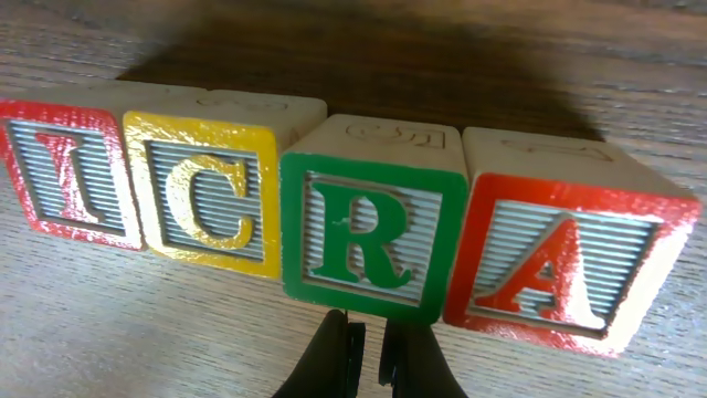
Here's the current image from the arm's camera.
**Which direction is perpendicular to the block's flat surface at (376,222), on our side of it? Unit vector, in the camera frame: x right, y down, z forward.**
(-0.20, 0.38, -0.90)

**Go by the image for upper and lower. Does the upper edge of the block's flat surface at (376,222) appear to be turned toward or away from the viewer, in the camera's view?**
toward the viewer

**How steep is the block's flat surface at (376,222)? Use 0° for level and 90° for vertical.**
1 degree

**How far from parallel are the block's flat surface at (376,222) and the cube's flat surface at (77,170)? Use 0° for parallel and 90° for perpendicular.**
0 degrees

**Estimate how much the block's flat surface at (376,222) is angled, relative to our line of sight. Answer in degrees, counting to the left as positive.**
9

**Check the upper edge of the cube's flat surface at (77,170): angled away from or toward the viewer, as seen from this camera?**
toward the viewer

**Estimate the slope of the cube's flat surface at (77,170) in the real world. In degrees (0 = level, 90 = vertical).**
2 degrees

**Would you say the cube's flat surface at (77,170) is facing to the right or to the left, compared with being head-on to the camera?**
to the left

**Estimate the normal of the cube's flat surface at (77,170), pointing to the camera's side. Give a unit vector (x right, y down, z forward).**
(-0.19, 0.38, -0.90)

